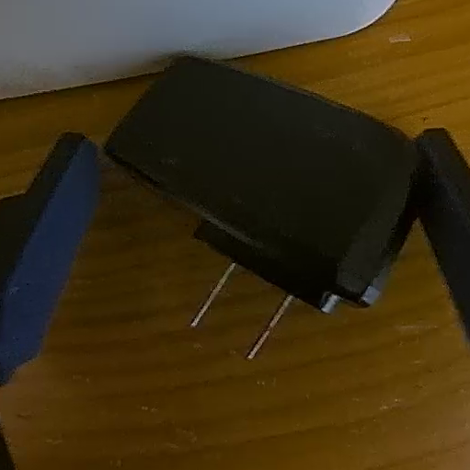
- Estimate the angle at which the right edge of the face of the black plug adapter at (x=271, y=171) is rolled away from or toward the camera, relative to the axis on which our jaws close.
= 4 degrees toward.
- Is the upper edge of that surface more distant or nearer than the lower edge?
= More distant.
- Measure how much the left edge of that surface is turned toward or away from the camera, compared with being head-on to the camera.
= 3 degrees away.
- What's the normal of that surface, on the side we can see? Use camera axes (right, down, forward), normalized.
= [-0.10, -0.23, -0.97]
